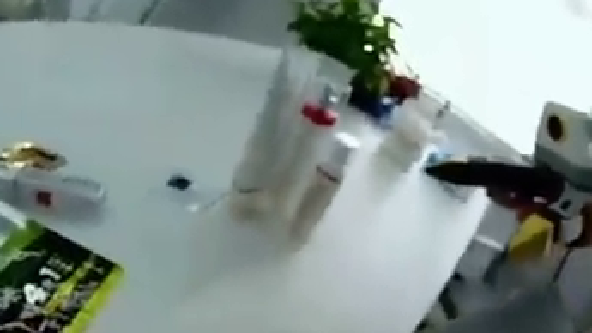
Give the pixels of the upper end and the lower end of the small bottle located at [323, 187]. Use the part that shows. [350, 135] and [293, 238]
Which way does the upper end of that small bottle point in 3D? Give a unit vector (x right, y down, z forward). x=0.42, y=-0.83, z=-0.36
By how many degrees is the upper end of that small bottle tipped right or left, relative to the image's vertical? Right by 29 degrees
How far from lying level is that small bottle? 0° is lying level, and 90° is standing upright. 89 degrees
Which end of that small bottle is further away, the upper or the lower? Lower
